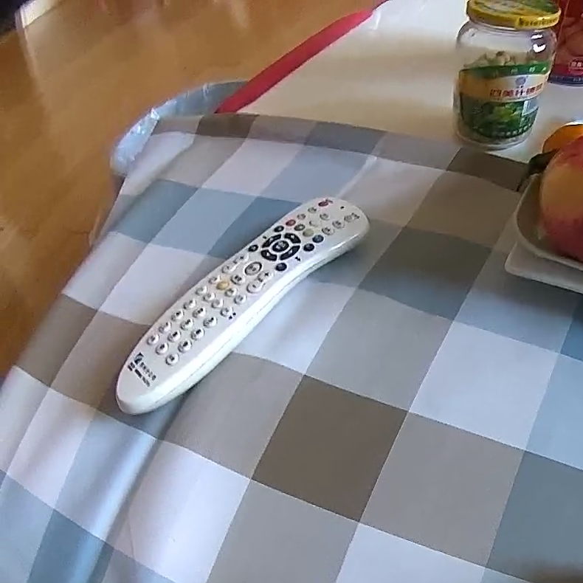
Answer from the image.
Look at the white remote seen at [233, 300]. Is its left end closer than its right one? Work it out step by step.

Ends: left [124, 412]; right [357, 202]
Axis, right to left (right, down, forward): x=-0.72, y=0.59, z=-0.36
Result: yes

